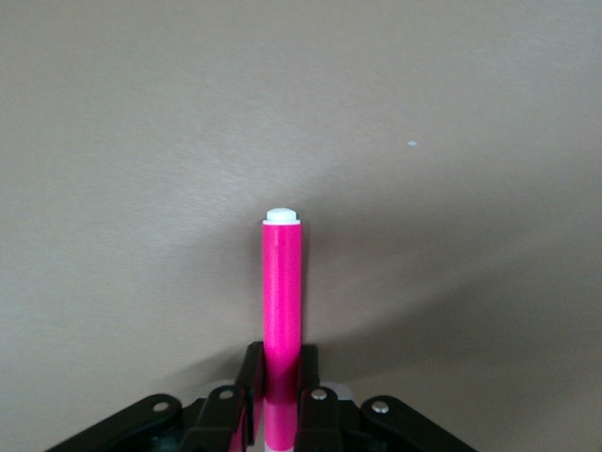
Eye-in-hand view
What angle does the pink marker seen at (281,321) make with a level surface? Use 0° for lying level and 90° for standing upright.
3°
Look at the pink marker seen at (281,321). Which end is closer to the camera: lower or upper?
upper
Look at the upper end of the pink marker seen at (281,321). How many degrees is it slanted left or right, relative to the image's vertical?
0°
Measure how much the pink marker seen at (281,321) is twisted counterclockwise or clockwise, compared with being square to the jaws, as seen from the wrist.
2° clockwise
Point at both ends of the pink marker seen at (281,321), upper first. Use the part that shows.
(281,208) and (281,451)
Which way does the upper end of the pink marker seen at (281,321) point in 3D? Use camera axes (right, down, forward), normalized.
x=0.01, y=-1.00, z=-0.09
